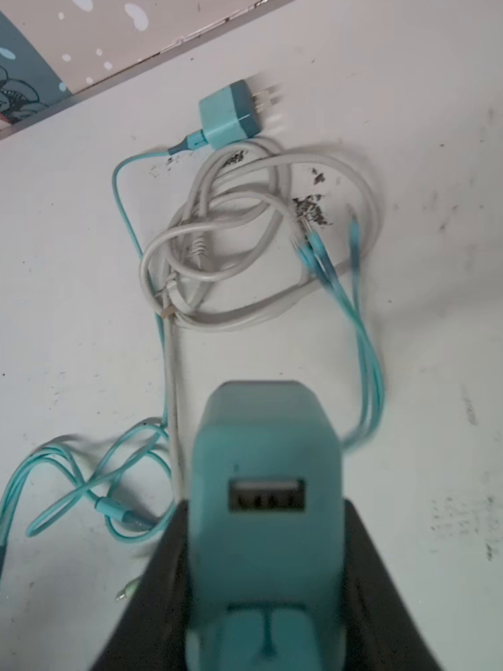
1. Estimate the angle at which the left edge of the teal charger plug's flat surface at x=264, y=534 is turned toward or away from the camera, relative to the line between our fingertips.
1 degree away
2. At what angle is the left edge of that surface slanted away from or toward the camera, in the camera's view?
1 degree away
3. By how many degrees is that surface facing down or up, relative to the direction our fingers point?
34 degrees up
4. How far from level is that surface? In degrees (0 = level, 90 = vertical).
24 degrees
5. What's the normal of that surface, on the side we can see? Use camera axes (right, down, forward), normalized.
[-0.04, 0.02, -1.00]
